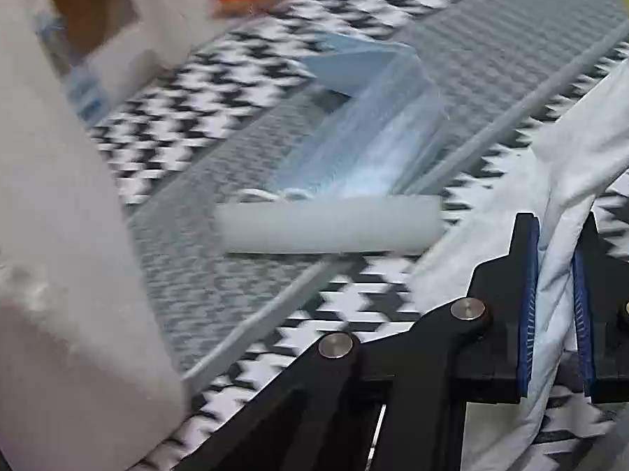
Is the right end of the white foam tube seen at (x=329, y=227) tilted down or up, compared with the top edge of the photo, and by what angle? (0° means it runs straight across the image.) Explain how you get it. Ends: right (x=443, y=223); left (x=216, y=224)
Result: 0 deg.
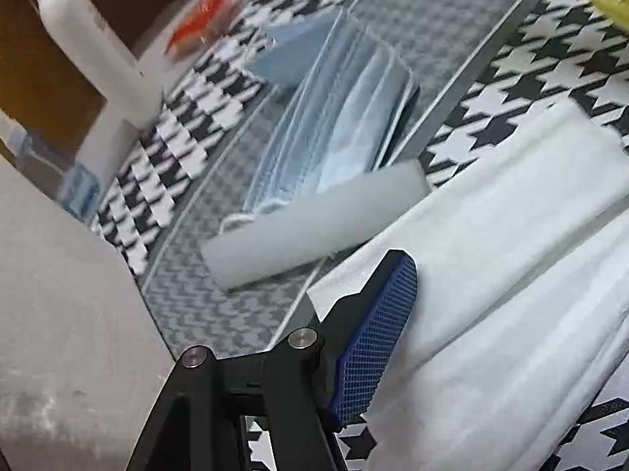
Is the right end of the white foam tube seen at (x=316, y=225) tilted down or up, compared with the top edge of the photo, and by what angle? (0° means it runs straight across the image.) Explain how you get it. Ends: right (x=425, y=178); left (x=209, y=273)
Result: Up by 24 deg.
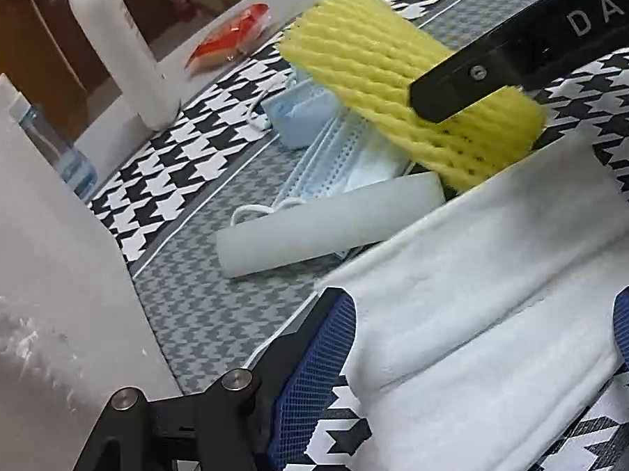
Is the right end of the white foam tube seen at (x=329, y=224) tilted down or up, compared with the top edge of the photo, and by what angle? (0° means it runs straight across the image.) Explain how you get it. Ends: right (x=442, y=189); left (x=218, y=259)
Result: Up by 17 deg.
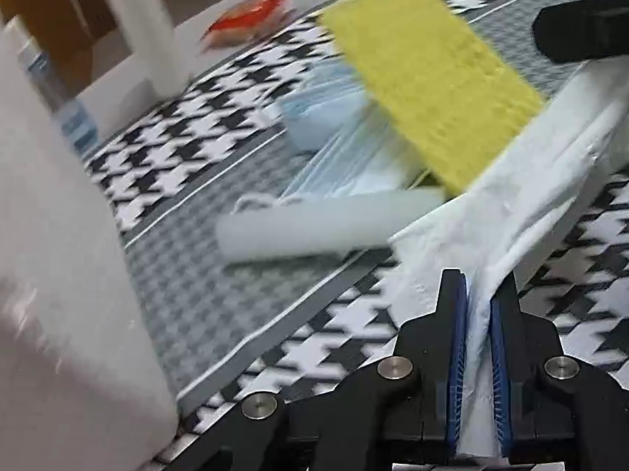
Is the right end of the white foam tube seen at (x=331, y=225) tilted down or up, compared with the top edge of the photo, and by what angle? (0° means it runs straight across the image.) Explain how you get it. Ends: right (x=446, y=205); left (x=217, y=243)
Result: Up by 9 deg.
